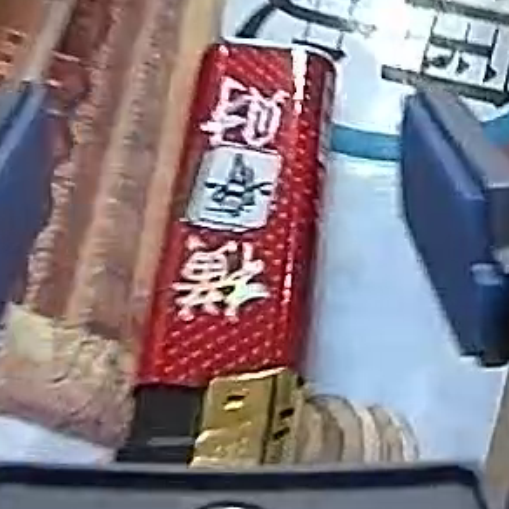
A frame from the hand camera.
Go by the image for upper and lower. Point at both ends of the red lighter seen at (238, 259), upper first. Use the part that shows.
(273, 43) and (201, 474)

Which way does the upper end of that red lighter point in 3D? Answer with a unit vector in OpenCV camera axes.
(0.13, -0.85, 0.51)

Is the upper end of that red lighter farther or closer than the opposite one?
Farther

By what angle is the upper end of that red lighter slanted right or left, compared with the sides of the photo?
10 degrees right

